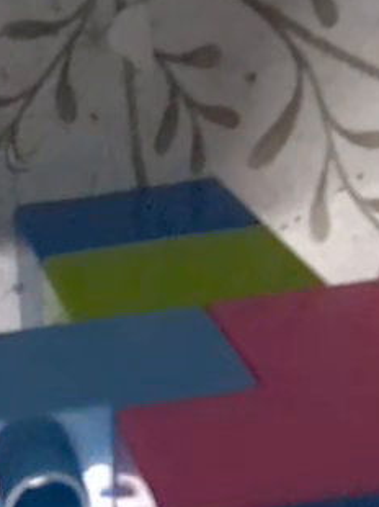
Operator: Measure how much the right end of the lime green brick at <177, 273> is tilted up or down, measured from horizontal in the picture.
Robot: 8 degrees up
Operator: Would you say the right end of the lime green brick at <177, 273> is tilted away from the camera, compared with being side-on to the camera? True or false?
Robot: true
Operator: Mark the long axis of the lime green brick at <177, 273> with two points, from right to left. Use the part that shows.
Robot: <317, 254> and <45, 291>
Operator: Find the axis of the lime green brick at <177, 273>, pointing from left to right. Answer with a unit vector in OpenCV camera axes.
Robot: [0.96, -0.12, 0.23]
